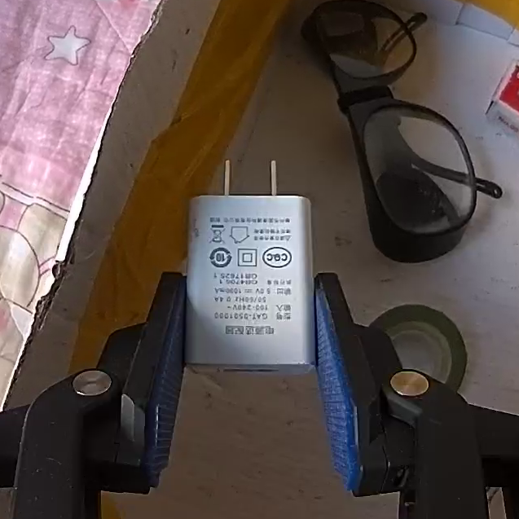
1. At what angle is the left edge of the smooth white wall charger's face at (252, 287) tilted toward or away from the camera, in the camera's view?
0 degrees
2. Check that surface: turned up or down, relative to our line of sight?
Up
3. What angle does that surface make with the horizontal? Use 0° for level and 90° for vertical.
1 degree
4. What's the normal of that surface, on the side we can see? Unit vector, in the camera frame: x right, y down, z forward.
[0.01, -0.27, -0.96]
